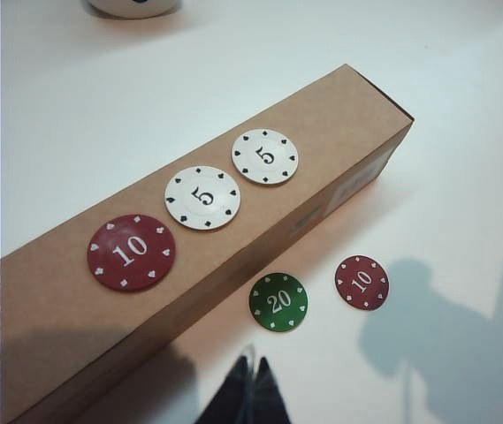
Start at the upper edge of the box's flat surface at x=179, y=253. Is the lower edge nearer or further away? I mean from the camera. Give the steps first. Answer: Normal (right, down, forward): (0.11, -0.46, -0.88)
Result: Nearer.
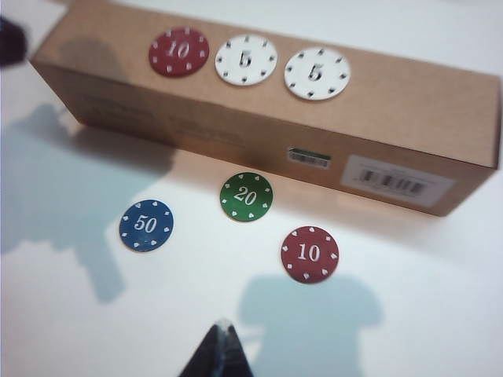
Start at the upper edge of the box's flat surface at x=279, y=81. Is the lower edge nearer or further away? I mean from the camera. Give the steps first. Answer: Normal (right, down, forward): (-0.10, -0.37, -0.92)
Result: Nearer.
